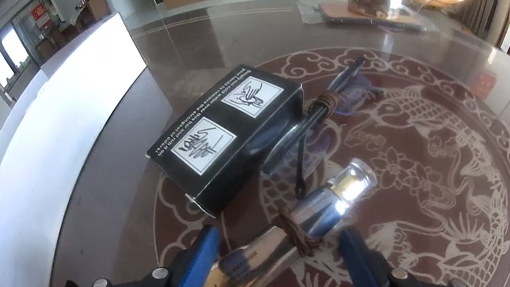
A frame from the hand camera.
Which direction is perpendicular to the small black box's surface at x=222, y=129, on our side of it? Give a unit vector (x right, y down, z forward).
(-0.19, -0.57, -0.80)
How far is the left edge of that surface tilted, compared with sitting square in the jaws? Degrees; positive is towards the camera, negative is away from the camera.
-6
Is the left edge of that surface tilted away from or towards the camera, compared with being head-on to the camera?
away
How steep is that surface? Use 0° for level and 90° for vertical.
0°
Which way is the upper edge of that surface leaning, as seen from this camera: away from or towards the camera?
away
